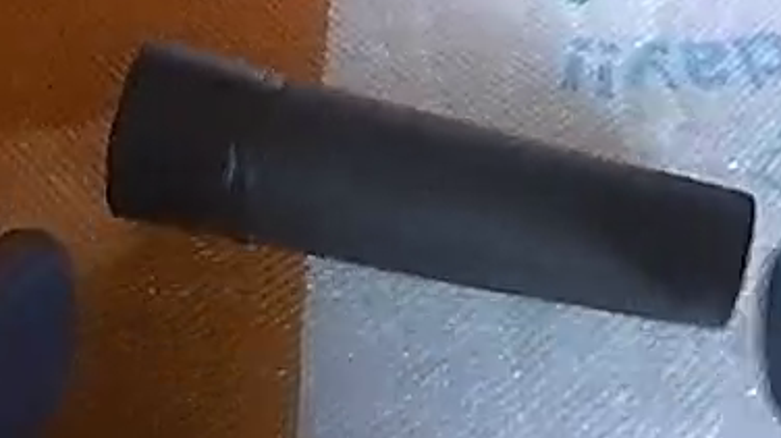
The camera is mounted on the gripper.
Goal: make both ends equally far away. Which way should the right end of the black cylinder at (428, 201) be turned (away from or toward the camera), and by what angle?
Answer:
Turn it away from the camera by 4 degrees
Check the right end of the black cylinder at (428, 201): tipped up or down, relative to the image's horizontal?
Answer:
Down
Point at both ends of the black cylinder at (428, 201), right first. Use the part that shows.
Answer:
(746, 266) and (113, 126)
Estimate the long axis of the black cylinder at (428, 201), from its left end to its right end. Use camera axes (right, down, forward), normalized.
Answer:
x=0.97, y=0.22, z=-0.08
